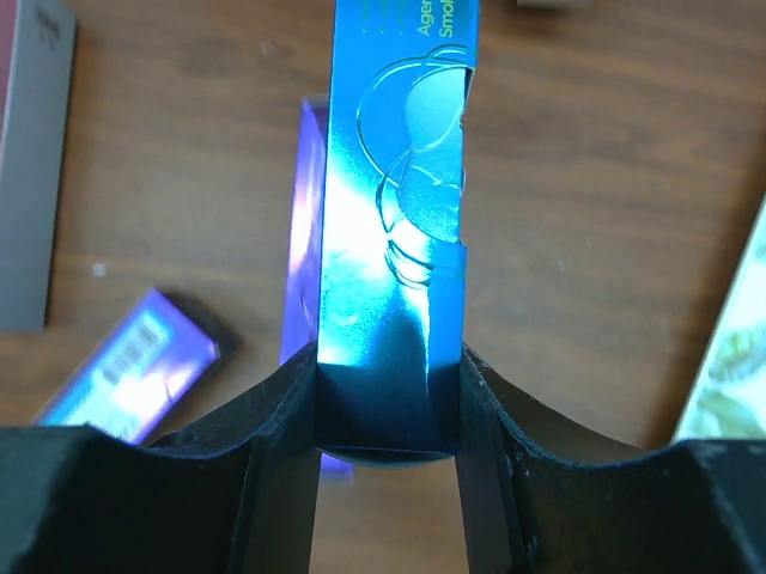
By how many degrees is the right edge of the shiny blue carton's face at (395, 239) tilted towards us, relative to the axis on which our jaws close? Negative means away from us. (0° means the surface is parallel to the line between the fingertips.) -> -1
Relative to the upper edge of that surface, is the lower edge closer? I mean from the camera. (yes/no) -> Yes.
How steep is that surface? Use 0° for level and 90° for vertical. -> 1 degree.
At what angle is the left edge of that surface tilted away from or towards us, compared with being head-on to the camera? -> 1 degree towards us.
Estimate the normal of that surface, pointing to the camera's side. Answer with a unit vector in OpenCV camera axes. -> x=-0.01, y=-0.07, z=-1.00
